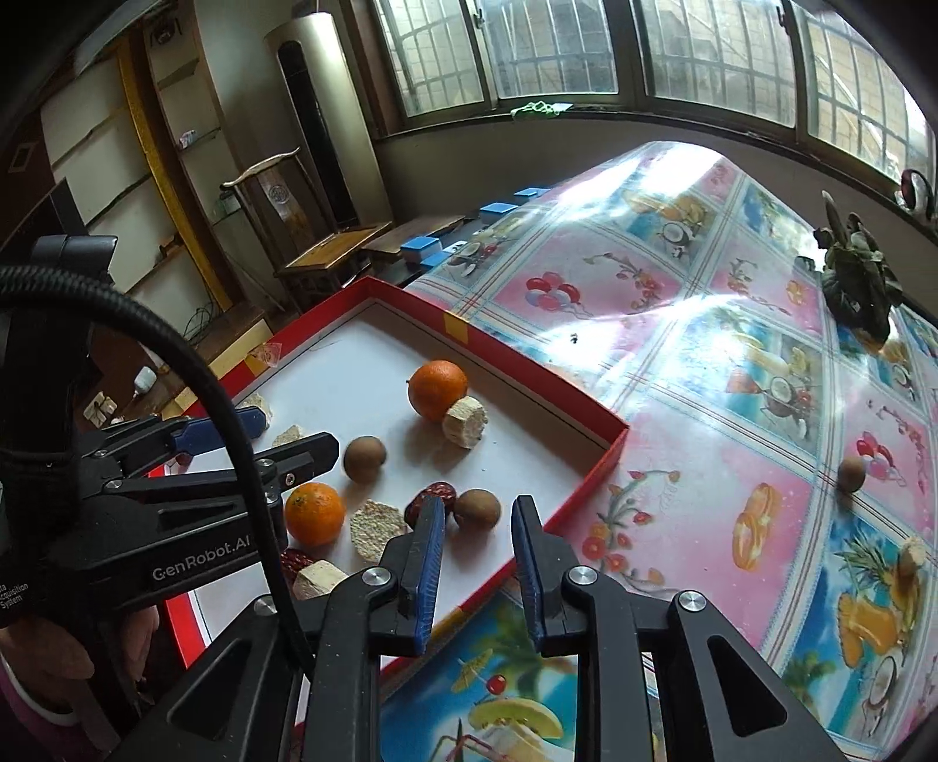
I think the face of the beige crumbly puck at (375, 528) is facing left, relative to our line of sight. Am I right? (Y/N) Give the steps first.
Normal (right, down, forward): (-0.10, -0.49, -0.87)
Result: Y
